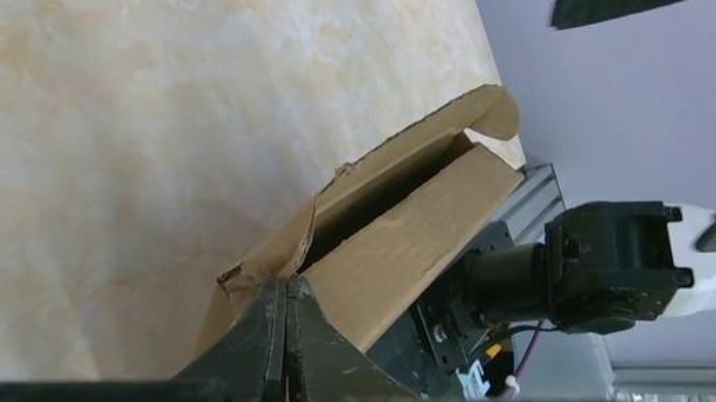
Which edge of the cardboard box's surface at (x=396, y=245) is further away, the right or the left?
the right edge
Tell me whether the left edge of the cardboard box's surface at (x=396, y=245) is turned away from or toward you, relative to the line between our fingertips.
toward me
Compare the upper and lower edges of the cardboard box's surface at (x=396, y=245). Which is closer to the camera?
the lower edge
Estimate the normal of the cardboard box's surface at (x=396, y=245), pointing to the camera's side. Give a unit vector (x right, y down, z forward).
x=0.54, y=-0.60, z=-0.59
